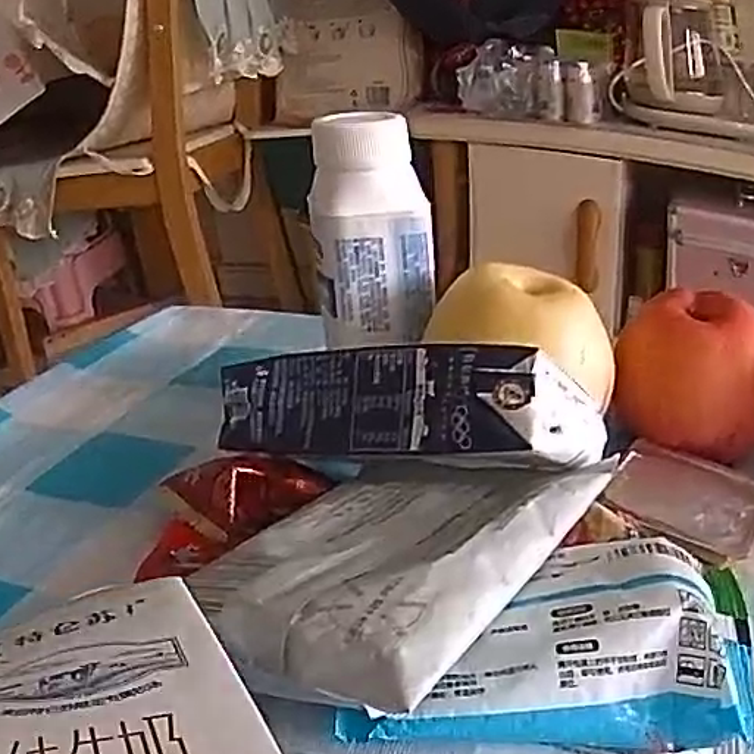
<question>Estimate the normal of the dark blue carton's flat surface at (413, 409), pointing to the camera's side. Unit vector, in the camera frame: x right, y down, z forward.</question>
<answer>(-0.58, -0.22, -0.78)</answer>
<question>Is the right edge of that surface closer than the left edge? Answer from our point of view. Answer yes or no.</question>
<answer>Yes</answer>
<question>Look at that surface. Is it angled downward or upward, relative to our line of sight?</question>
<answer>Up</answer>
